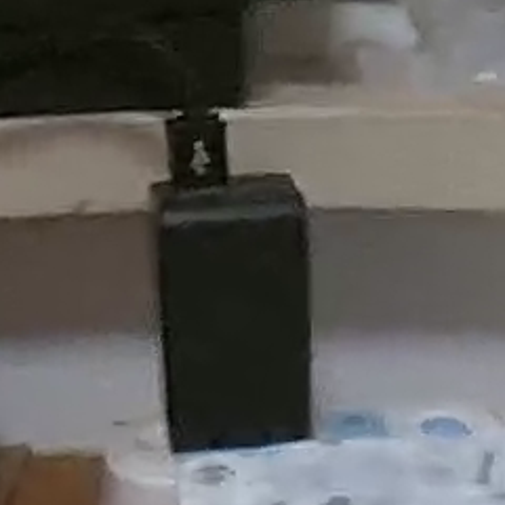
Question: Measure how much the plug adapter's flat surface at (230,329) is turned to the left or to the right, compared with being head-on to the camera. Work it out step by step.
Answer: Normal (right, down, forward): [0.12, 0.24, -0.96]
Result: Right by 7°.

